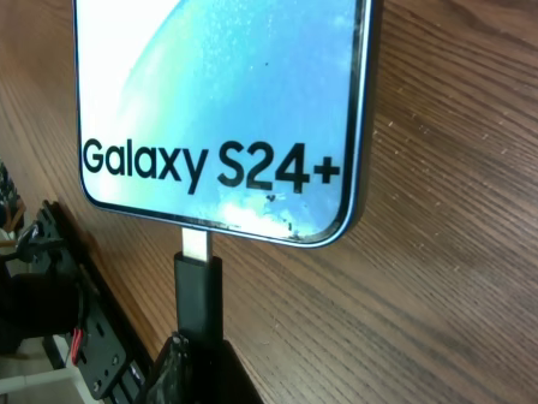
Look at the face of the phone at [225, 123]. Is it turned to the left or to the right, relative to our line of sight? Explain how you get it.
Normal (right, down, forward): (-0.45, 0.08, -0.89)
Result: left
